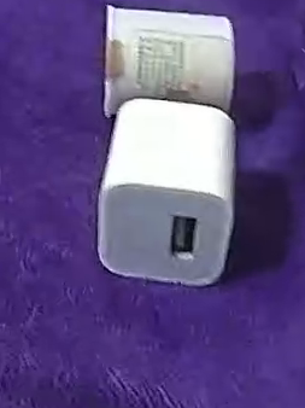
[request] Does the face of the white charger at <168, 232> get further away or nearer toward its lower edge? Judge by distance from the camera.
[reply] Further away
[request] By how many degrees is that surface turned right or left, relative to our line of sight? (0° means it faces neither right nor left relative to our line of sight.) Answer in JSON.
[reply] {"direction": "left", "degrees": 8}
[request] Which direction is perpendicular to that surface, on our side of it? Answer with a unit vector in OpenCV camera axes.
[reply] (-0.12, 0.59, -0.80)
